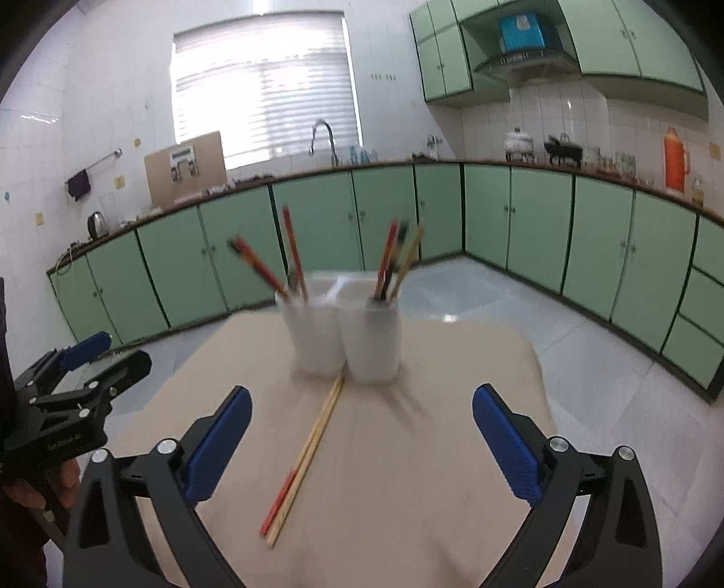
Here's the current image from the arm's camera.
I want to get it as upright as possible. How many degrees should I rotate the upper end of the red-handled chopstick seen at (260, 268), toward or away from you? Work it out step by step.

Ends: upper (231, 237); lower (290, 299)
Axis, lower to upper (right, down, forward): (-0.41, -0.60, -0.69)
Up: (-0.11, -0.89, -0.43)
Result: Turn it 13° away from me

